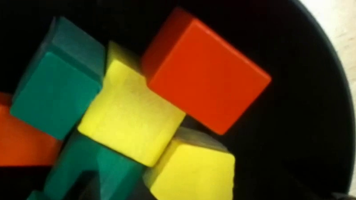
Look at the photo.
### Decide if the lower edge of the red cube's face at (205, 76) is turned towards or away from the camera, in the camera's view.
Away

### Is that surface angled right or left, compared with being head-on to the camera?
Right

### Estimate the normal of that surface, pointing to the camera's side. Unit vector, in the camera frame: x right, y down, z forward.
x=0.14, y=0.33, z=-0.93

